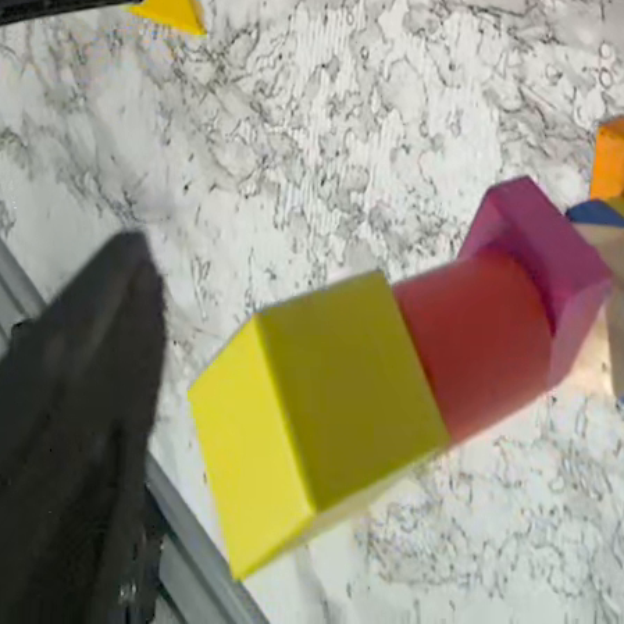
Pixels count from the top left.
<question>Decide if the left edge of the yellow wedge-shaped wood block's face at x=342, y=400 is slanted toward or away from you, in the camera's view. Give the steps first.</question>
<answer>Normal (right, down, forward): [0.47, -0.36, -0.80]
Result: Toward me.</answer>
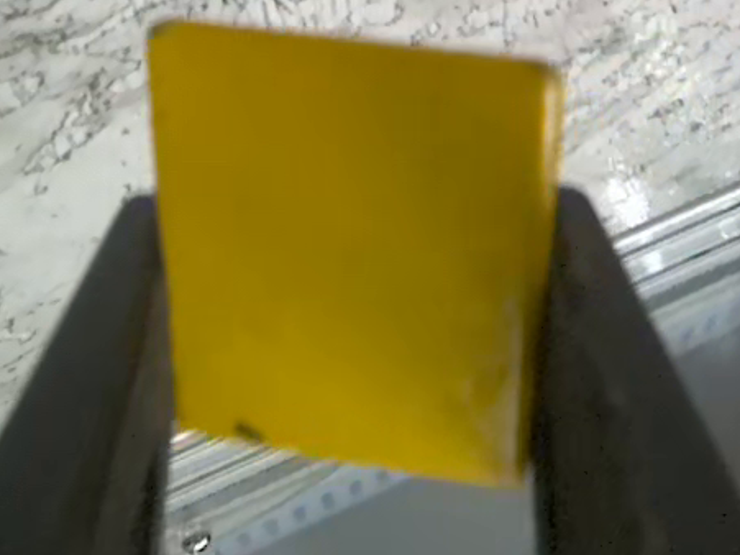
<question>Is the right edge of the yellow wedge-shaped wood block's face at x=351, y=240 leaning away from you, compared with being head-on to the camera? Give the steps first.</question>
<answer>Normal (right, down, forward): [-0.10, 0.62, -0.78]
Result: No.</answer>
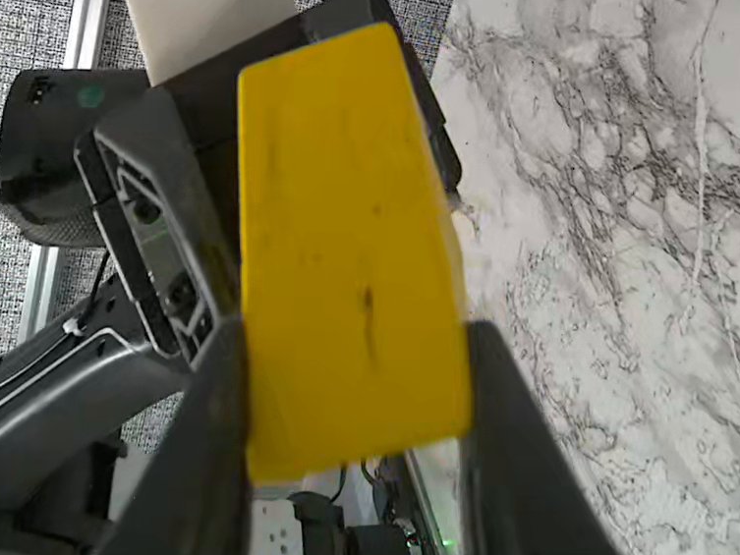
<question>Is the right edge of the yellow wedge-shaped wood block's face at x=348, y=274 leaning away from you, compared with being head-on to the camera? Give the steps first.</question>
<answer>Normal (right, down, forward): [-0.24, -0.30, -0.92]
Result: No.</answer>
